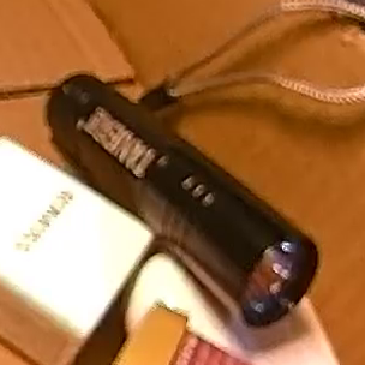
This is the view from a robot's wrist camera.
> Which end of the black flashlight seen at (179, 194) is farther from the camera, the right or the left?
The left end
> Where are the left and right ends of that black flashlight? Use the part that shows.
(52, 90) and (298, 302)
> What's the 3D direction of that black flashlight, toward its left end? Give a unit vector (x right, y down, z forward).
[-0.67, -0.54, 0.51]
